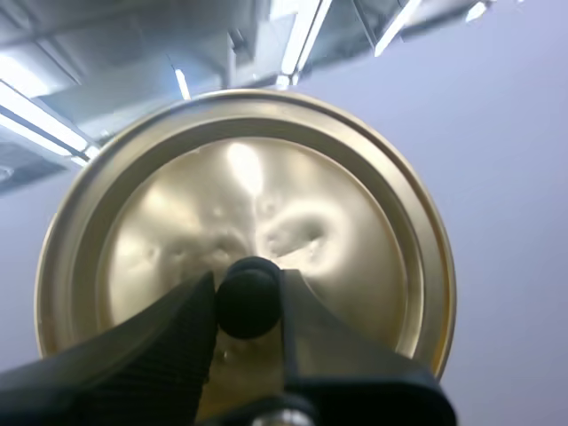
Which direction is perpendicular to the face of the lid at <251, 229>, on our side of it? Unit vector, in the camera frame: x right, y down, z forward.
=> [0.02, -0.02, -1.00]
